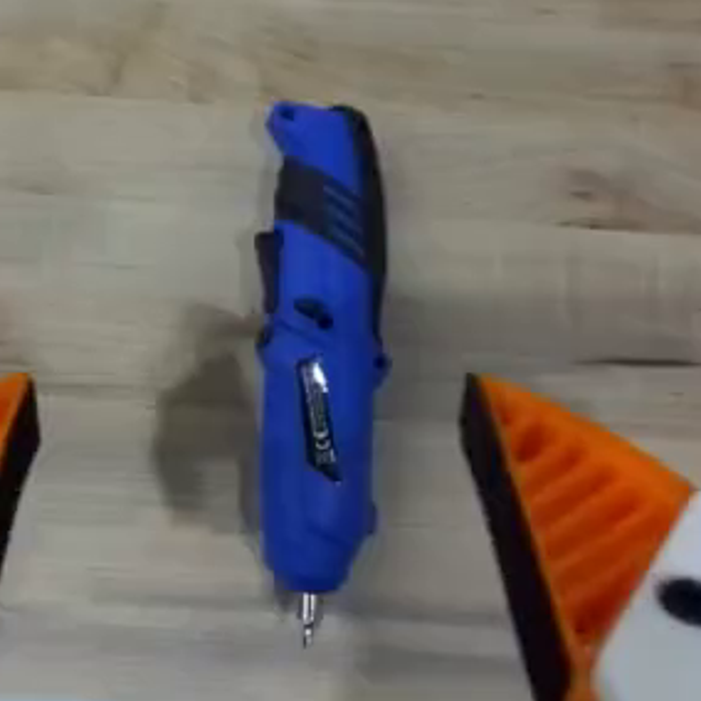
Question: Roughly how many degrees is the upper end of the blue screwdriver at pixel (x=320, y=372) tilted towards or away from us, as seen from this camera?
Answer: Away by 3°.

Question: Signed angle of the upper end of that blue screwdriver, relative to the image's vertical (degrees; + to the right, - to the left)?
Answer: 3

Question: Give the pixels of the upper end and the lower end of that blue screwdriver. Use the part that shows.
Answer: (x=335, y=103) and (x=305, y=645)

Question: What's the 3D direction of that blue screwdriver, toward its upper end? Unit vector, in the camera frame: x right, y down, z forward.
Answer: x=0.05, y=-1.00, z=0.07

